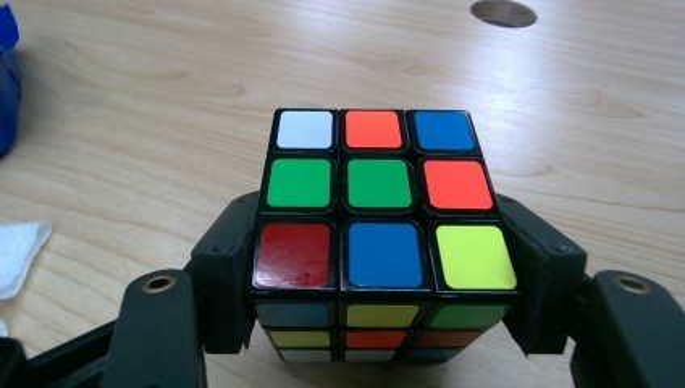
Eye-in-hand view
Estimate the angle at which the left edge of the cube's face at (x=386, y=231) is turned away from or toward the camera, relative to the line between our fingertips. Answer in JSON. {"direction": "toward", "degrees": 1}
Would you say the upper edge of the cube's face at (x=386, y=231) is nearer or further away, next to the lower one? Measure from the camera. Further away.
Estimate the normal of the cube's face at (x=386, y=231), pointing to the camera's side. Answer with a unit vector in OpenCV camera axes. [0.03, -0.55, -0.83]
